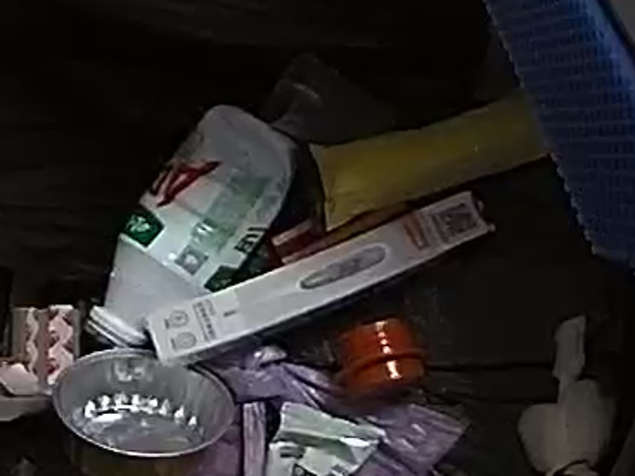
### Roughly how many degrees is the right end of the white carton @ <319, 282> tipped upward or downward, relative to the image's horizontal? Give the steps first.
Ends: right <481, 208>; left <152, 344>
Result: 22 degrees up

